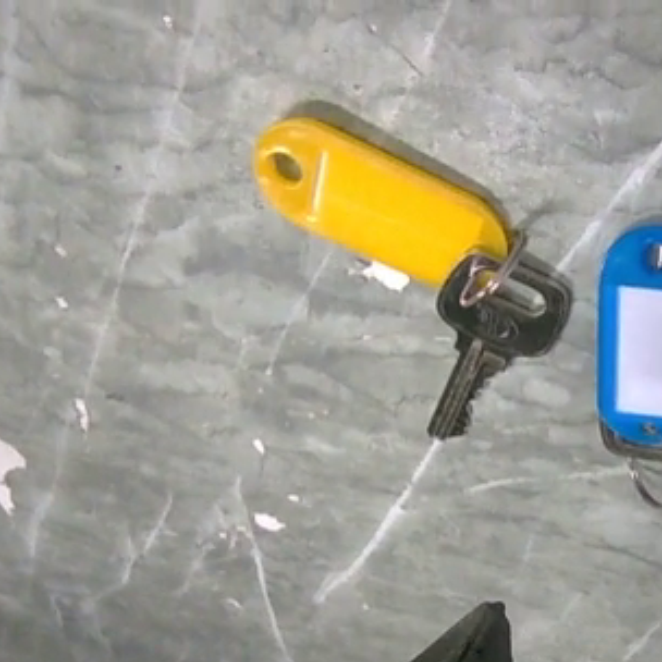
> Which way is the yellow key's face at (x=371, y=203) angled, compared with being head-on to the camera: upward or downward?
down
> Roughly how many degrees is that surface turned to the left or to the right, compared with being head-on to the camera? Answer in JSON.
{"direction": "left", "degrees": 23}
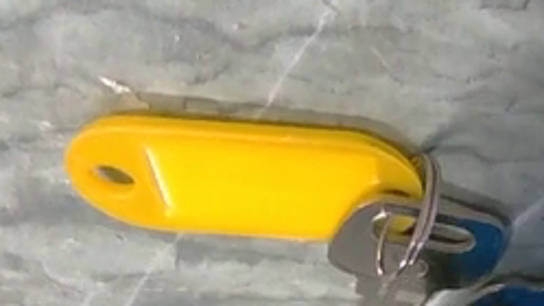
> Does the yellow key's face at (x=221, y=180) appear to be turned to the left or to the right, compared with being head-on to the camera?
left
